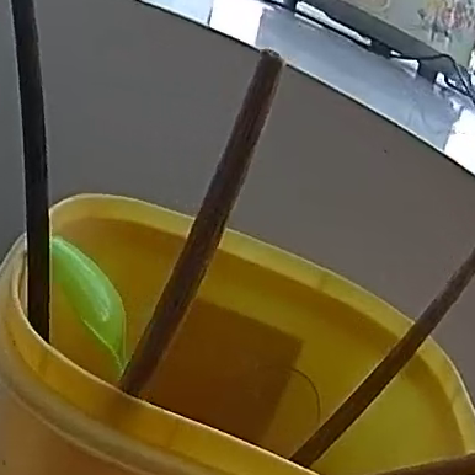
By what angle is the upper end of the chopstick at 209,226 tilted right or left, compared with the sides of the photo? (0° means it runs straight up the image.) right by 23 degrees
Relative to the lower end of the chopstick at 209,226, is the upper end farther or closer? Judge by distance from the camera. closer
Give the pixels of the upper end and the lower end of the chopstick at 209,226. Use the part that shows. 275,53 and 127,394
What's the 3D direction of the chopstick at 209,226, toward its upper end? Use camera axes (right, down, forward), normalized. (0.40, -0.74, -0.54)
